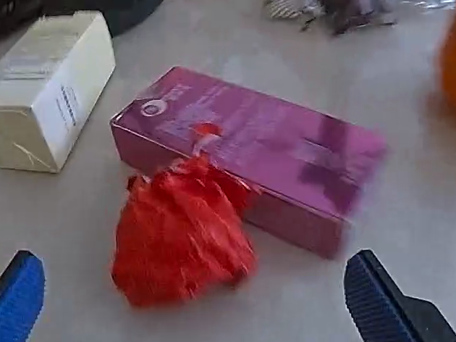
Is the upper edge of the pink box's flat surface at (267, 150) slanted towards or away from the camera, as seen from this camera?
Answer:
away
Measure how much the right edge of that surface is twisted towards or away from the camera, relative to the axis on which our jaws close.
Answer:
6 deg towards
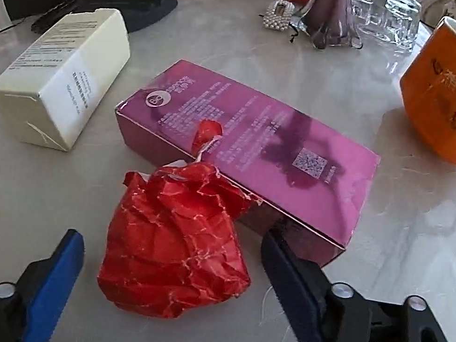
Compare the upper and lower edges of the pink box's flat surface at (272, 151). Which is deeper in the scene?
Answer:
upper
